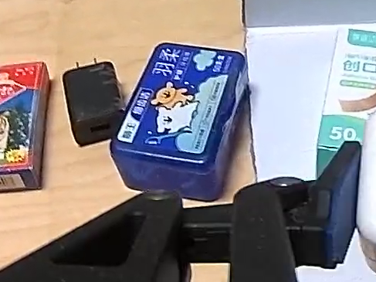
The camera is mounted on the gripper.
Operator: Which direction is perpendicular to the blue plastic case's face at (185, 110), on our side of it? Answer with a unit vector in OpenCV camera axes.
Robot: [-0.12, -0.66, -0.74]
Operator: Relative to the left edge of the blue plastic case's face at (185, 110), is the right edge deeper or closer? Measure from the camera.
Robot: closer
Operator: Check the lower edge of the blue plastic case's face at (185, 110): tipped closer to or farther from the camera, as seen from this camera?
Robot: closer
